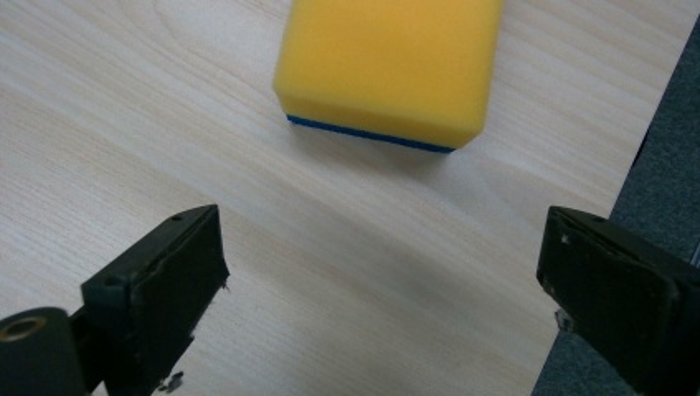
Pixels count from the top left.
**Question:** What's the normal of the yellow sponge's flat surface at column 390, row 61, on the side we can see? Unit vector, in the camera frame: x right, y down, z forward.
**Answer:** [0.02, -0.11, -0.99]

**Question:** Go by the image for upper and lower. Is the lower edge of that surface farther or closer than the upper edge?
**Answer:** Closer.

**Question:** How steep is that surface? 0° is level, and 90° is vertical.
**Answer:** 1°.

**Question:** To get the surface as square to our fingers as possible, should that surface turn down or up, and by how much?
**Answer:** Turn it down by 24°.

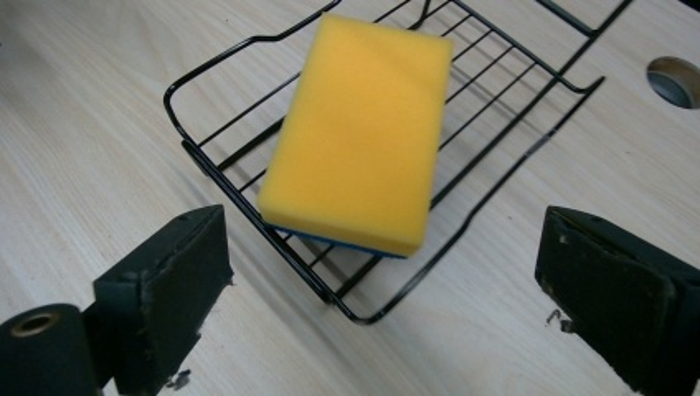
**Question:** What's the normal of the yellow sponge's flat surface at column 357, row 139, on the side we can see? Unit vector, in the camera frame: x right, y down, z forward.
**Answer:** [0.05, -0.37, -0.93]

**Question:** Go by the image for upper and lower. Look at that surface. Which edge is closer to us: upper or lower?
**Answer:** The lower edge.

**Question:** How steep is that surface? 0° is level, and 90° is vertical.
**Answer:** 1°.

